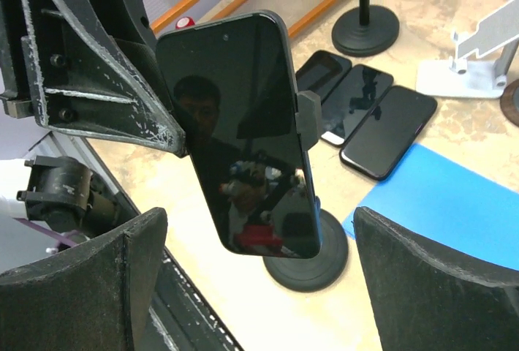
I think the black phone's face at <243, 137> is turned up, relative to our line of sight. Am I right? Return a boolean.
False
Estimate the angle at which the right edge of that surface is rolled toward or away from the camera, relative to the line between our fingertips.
Toward the camera by 16 deg.
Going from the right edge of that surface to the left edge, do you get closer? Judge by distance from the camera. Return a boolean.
False
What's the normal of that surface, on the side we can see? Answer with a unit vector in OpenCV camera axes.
(-0.28, 0.47, -0.84)
